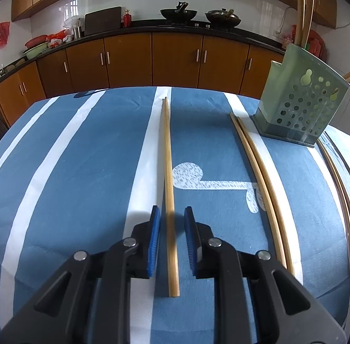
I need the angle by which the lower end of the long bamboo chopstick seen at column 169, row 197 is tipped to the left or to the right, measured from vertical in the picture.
2° to the right
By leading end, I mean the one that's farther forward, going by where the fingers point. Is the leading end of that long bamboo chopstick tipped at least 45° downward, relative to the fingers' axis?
No
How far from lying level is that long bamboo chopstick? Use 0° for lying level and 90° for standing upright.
0°
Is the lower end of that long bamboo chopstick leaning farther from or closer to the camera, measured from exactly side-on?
Closer to the camera
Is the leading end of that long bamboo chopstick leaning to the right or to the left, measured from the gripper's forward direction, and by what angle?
3° to the left
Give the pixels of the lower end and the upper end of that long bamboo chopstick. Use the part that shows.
column 174, row 297 and column 166, row 97
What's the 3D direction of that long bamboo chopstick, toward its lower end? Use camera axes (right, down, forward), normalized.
[0.05, 0.78, -0.63]
